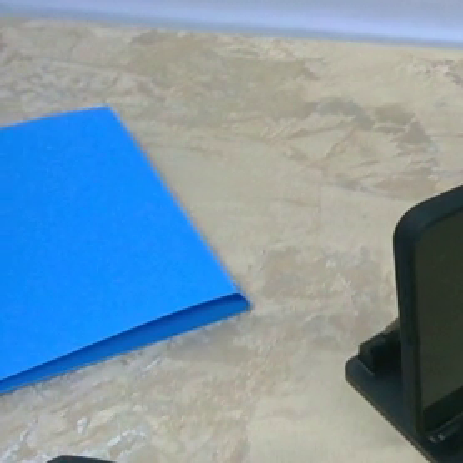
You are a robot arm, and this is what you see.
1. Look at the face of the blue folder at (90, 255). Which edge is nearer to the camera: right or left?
right
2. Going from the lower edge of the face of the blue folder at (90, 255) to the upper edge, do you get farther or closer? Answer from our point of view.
farther
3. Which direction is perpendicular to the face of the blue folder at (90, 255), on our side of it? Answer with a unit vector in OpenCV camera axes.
x=-0.18, y=-0.62, z=-0.76
